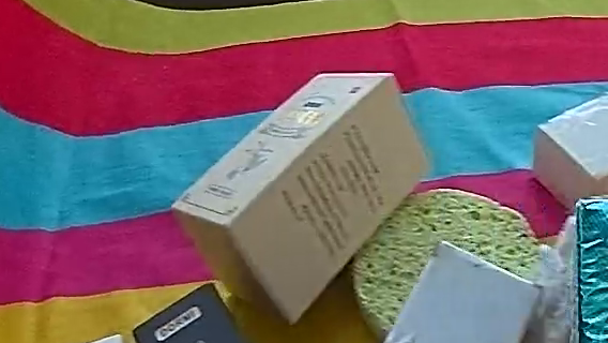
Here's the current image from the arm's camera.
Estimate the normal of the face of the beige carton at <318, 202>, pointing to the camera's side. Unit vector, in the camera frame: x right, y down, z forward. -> (0.56, 0.08, -0.82)
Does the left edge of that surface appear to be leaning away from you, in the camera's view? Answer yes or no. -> no
